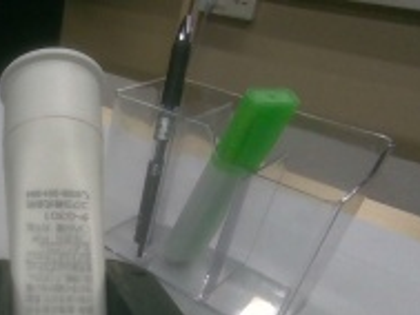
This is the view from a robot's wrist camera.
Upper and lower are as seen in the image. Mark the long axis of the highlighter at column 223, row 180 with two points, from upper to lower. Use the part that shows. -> column 280, row 86 and column 172, row 263
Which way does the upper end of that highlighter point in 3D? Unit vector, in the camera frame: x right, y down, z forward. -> x=0.42, y=-0.81, z=-0.41
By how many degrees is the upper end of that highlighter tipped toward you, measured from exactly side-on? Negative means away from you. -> 26
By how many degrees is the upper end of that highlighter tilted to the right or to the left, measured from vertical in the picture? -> 31° right.
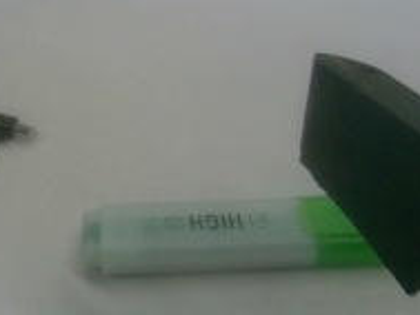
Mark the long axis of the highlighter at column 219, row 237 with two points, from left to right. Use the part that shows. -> column 80, row 243 and column 373, row 229
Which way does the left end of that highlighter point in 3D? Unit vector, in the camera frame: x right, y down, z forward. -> x=-0.99, y=0.08, z=-0.13
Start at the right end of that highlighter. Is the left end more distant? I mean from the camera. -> No.
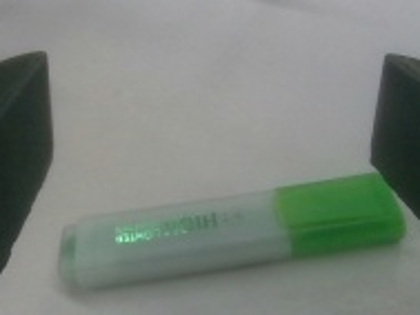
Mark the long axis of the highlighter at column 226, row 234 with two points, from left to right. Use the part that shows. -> column 58, row 262 and column 398, row 203
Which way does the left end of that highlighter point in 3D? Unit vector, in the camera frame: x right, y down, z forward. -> x=-0.98, y=0.18, z=0.00
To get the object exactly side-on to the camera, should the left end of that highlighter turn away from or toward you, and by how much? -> 0°.
